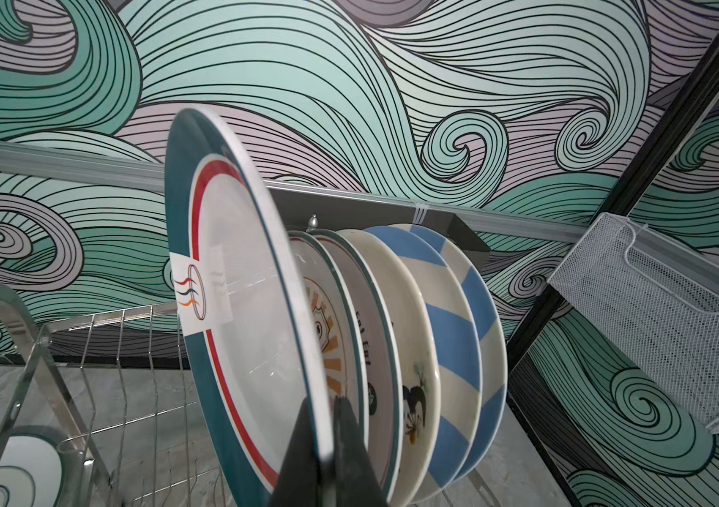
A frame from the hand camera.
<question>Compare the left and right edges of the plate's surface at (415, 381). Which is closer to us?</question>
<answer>Right.</answer>
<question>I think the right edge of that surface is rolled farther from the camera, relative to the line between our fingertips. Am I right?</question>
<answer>No.</answer>
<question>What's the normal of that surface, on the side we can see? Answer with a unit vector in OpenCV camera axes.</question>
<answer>[-0.63, -0.14, -0.76]</answer>
